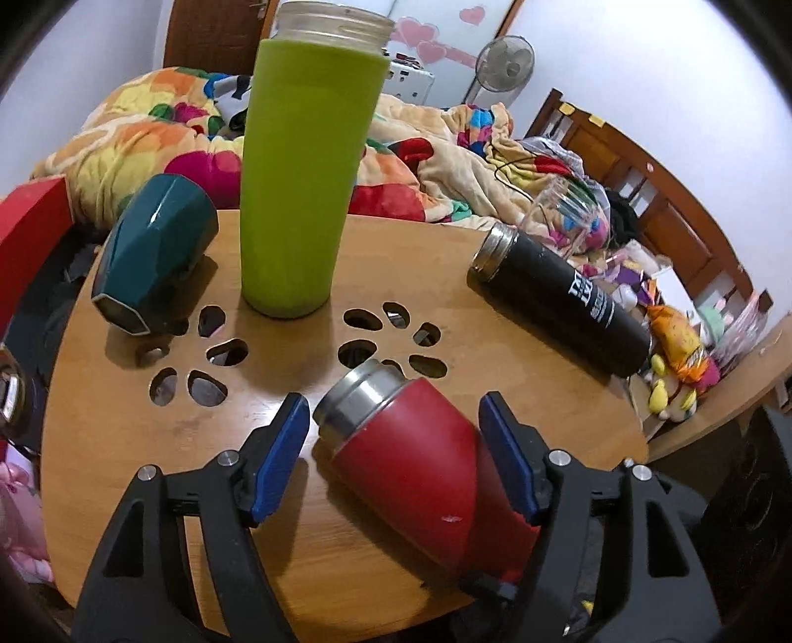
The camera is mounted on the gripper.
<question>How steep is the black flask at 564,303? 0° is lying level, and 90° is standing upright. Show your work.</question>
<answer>Ends: right 642,366; left 480,246
Axis, left to right (right, down, forward): (0.85, 0.53, -0.08)
Up: (0.31, -0.61, -0.73)
Result: 0°</answer>
